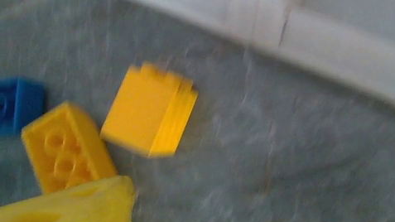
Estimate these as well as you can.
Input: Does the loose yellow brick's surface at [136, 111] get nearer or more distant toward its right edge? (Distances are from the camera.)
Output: nearer
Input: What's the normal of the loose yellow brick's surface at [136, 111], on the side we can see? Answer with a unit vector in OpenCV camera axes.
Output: [-0.34, -0.11, -0.94]
